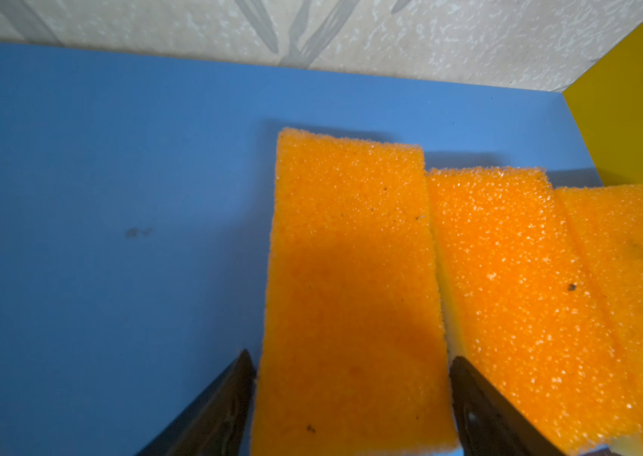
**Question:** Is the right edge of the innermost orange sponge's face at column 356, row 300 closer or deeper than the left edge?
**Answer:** Deeper.

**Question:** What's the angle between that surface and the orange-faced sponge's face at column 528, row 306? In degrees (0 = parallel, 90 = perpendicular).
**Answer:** 3°.

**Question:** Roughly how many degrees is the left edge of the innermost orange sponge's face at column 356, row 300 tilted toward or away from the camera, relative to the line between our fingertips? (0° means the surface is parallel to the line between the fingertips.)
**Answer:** 11° toward.

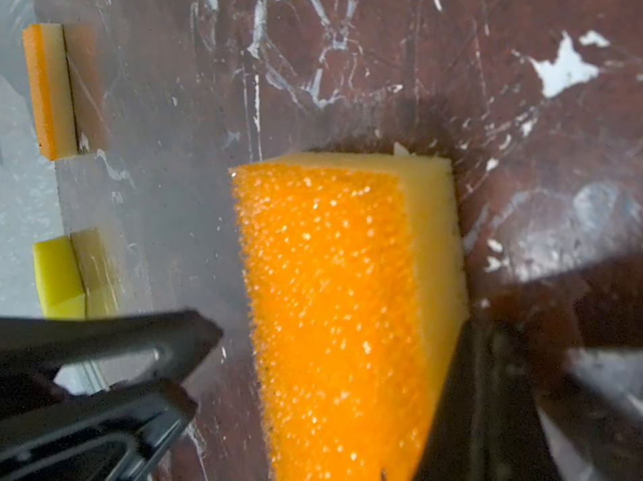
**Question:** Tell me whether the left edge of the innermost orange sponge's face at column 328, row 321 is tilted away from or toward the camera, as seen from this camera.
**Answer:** Away.

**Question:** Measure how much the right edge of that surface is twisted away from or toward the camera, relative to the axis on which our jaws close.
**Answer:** 39° toward.

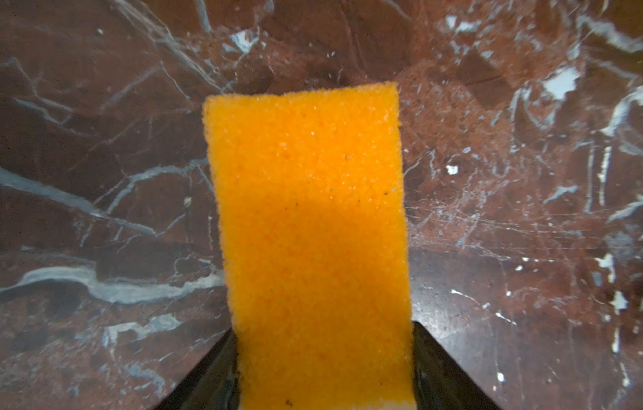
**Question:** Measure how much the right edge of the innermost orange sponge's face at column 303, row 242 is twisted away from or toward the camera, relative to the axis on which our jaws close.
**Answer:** 5° away.

